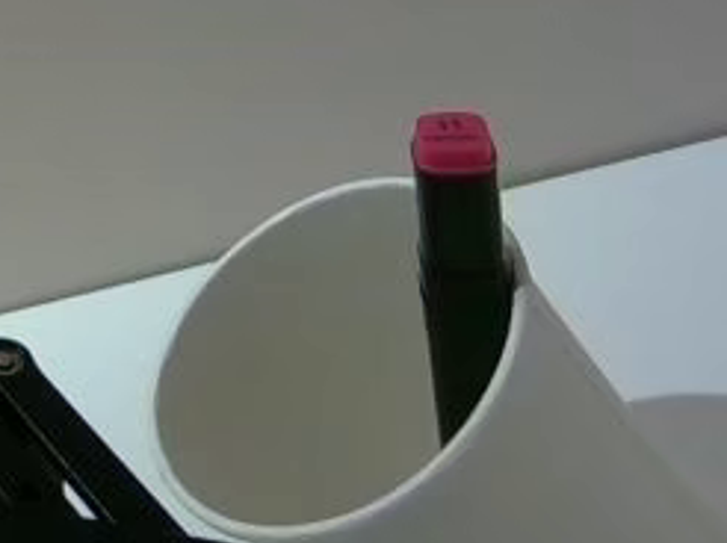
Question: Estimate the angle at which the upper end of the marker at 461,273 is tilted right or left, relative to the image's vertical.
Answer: 0°.

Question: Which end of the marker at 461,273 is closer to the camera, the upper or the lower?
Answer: The upper end.

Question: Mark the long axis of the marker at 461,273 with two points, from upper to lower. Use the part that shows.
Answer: 460,112 and 463,444

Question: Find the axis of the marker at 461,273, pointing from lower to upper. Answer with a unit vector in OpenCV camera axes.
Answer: x=0.03, y=-0.87, z=-0.50

